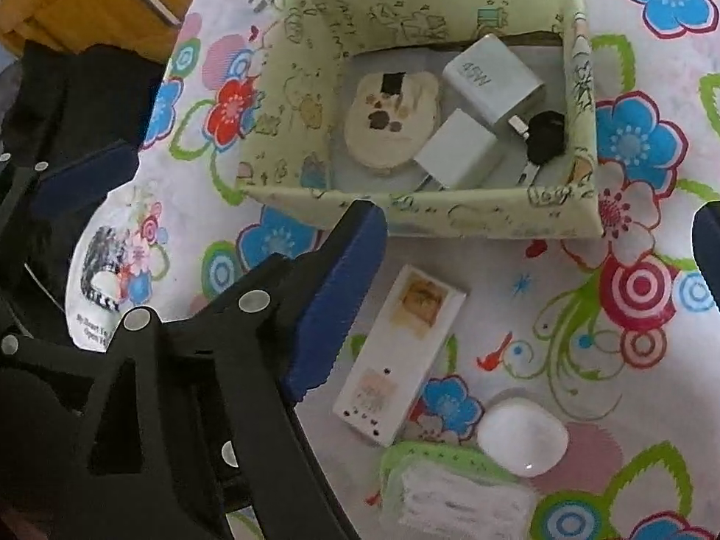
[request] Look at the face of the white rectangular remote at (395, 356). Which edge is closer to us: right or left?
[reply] right
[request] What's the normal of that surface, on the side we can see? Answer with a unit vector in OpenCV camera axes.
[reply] x=-0.45, y=-0.09, z=-0.89
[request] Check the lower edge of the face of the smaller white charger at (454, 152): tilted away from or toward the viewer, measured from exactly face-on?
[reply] toward
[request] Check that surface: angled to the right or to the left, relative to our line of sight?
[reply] left
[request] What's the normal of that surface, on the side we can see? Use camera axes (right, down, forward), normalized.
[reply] x=-0.52, y=-0.15, z=-0.84
